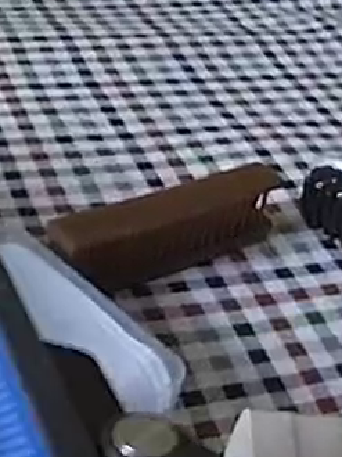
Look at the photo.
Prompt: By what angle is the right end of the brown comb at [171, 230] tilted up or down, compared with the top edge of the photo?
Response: Up by 18 deg

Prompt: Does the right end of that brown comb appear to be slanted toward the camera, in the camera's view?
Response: No

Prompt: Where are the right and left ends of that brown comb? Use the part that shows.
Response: [288, 191] and [53, 266]

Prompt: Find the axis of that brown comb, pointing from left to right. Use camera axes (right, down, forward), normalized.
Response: x=0.74, y=-0.22, z=0.63

